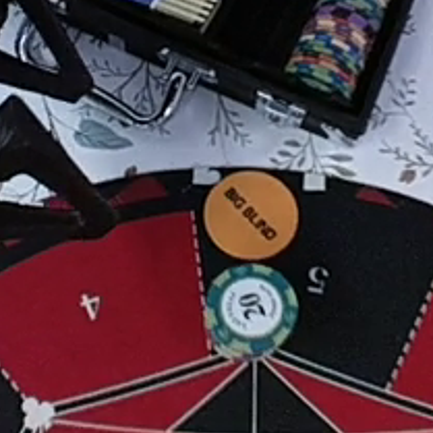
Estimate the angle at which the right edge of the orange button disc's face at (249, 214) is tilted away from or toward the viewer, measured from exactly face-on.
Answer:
away by 4 degrees
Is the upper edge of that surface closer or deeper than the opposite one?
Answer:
deeper
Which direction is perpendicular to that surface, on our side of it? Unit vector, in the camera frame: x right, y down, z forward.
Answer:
[0.03, -0.28, -0.96]
